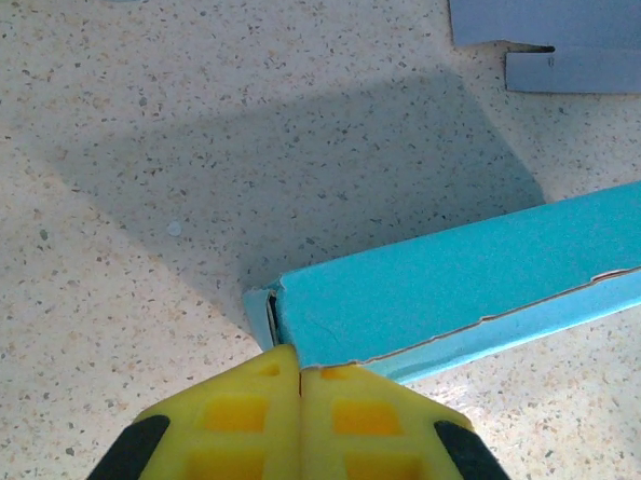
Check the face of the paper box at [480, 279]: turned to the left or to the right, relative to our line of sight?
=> to the right
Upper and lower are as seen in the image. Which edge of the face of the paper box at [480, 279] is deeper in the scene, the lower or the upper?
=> the upper edge
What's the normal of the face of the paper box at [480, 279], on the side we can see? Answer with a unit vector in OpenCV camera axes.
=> x=0.09, y=-0.71, z=-0.70
